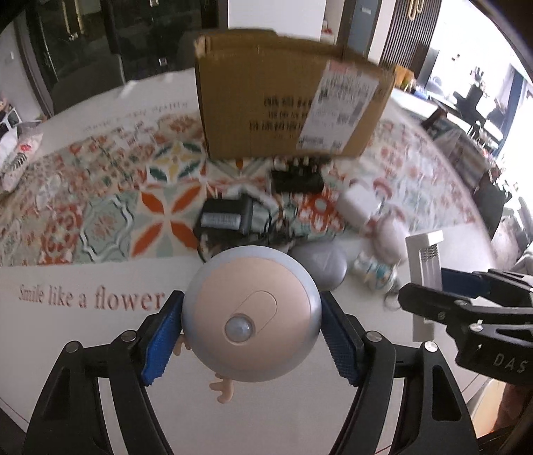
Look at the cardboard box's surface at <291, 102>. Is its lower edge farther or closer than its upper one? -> farther
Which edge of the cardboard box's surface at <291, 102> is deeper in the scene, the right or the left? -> right
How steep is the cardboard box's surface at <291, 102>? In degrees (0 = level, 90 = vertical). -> 90 degrees
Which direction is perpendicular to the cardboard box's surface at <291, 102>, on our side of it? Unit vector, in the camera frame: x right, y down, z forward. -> (0.12, 0.87, -0.48)
